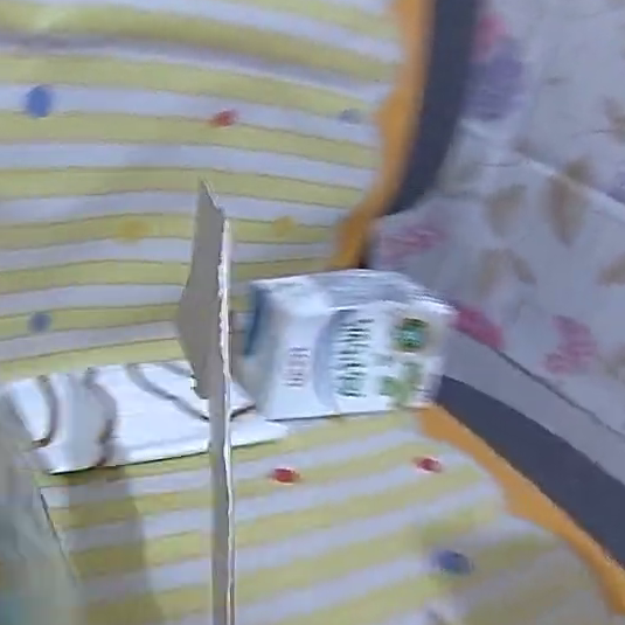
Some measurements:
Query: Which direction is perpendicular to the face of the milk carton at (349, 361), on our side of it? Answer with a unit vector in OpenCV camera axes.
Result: (0.54, 0.35, -0.76)
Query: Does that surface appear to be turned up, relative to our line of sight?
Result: no
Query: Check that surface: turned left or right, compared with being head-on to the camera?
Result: right
